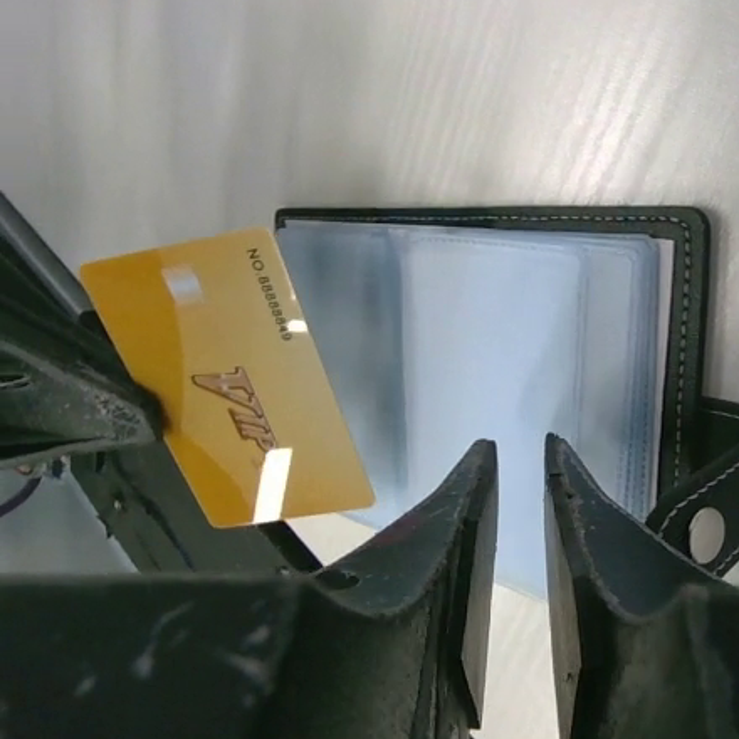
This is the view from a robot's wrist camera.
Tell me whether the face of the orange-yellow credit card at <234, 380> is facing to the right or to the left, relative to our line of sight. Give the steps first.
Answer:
Normal (right, down, forward): (-0.25, 0.37, -0.89)
Result: left
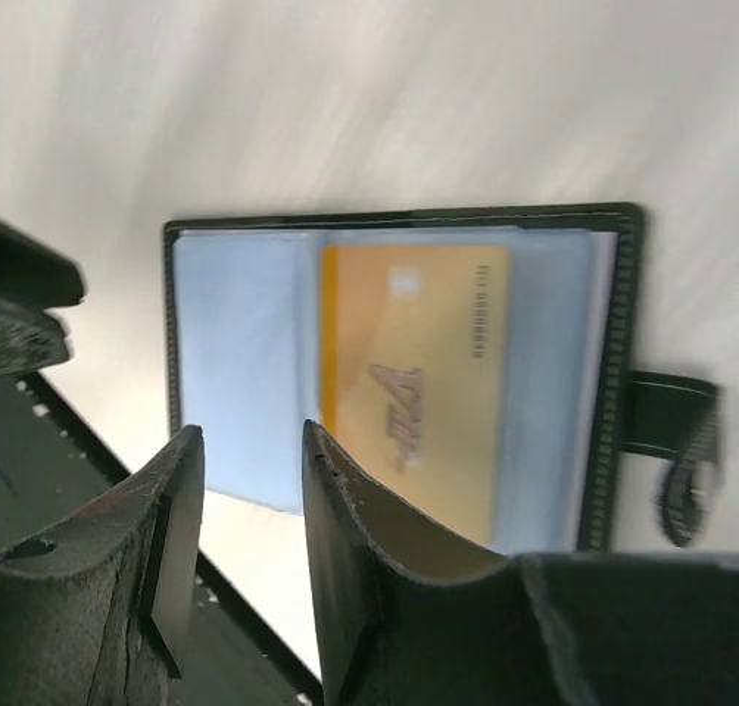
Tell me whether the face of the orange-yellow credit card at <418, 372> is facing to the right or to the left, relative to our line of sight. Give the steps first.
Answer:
Normal (right, down, forward): (-0.40, 0.16, -0.90)
Result: left
